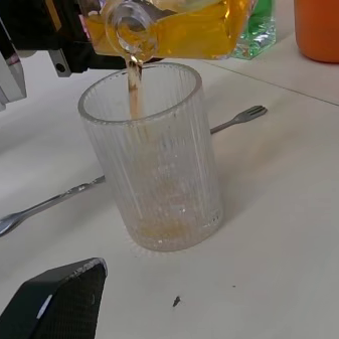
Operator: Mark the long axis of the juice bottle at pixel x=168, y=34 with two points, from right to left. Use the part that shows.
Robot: x=251, y=34 and x=83, y=34
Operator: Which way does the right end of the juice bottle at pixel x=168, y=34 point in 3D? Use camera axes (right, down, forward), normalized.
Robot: [1.00, -0.01, -0.04]
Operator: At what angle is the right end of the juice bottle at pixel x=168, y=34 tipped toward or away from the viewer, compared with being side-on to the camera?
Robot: toward the viewer by 2 degrees
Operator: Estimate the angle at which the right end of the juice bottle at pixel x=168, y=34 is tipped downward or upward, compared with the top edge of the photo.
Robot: 0 degrees
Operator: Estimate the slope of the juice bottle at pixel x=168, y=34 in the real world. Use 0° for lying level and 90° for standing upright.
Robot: 9 degrees
